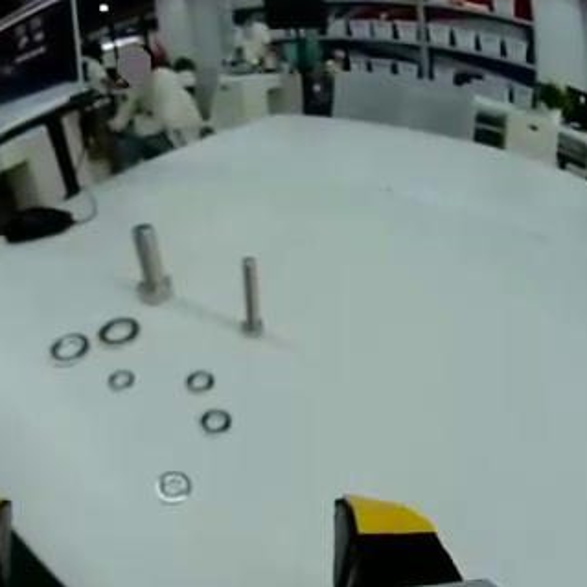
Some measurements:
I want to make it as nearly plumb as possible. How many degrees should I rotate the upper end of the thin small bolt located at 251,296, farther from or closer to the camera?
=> Turn it 1 degree closer to the camera.
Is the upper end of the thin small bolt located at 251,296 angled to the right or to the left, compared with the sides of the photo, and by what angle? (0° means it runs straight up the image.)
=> 4 degrees left.
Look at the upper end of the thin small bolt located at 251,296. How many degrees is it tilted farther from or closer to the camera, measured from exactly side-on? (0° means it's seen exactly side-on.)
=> 34 degrees closer.
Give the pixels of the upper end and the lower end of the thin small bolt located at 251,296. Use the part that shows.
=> 248,256 and 253,336
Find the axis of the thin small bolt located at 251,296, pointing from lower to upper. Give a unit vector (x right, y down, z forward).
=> [0.01, -0.84, -0.55]
